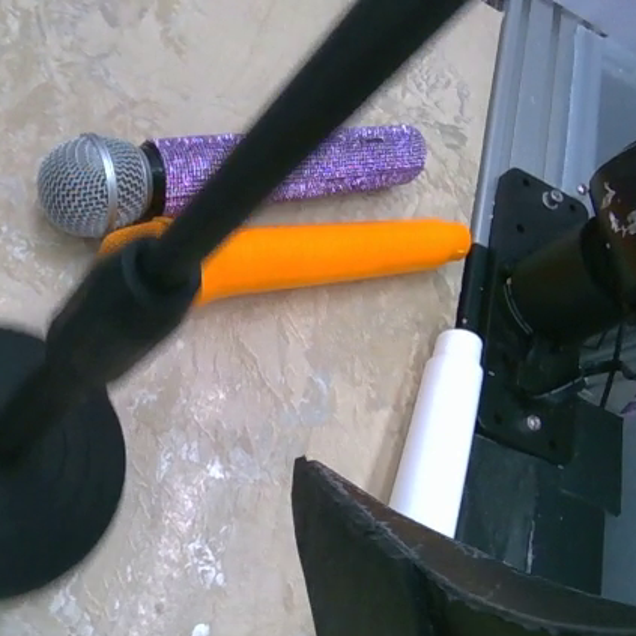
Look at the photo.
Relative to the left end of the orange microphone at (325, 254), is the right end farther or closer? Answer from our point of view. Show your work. Ends: right (470, 241); left (193, 267)
Axis, left to right (right, down, forward): [0.76, -0.11, 0.64]
Result: farther
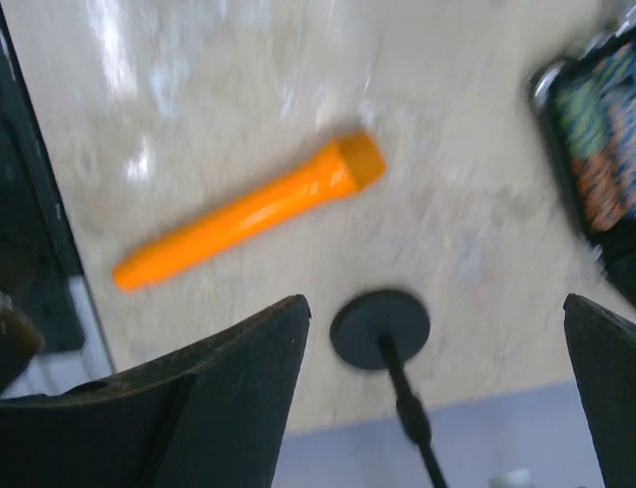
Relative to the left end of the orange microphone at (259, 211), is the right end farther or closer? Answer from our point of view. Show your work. Ends: right (379, 149); left (117, 285)
Axis, left to right (right, down, forward): [0.85, -0.44, -0.30]
Result: closer
